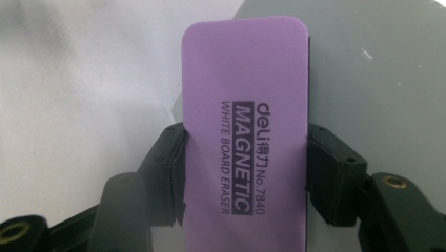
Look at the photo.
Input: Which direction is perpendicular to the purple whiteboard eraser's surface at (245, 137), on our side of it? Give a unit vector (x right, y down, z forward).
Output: x=-0.15, y=0.05, z=-0.99
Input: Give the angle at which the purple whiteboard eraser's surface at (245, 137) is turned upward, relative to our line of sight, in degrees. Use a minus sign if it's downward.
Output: -6
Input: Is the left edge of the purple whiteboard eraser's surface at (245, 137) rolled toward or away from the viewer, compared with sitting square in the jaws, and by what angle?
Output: 9° away
